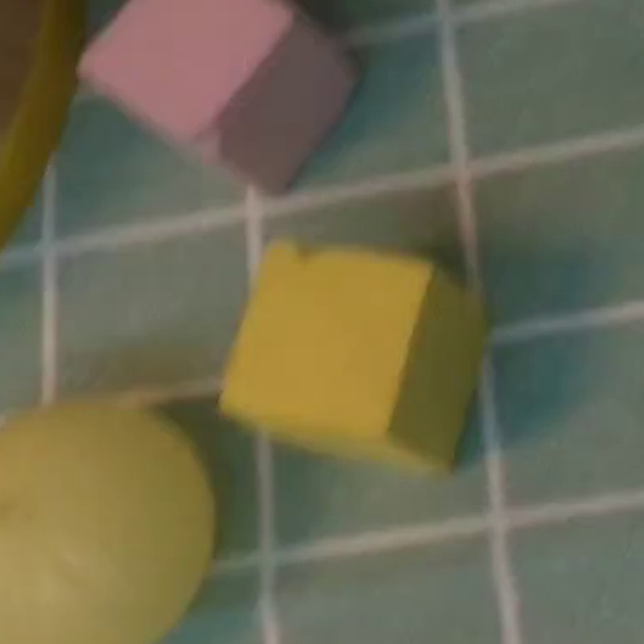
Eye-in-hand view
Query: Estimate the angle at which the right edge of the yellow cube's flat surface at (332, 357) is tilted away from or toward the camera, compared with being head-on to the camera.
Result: toward by 26 deg
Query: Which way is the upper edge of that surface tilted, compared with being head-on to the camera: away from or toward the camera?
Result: away
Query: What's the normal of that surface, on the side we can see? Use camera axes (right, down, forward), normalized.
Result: [-0.42, -0.29, -0.86]
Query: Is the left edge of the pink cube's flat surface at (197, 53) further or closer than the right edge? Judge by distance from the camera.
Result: further
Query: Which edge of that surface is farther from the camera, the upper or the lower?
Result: upper
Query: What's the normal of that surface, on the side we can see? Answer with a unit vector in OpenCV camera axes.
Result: [-0.40, -0.33, -0.85]
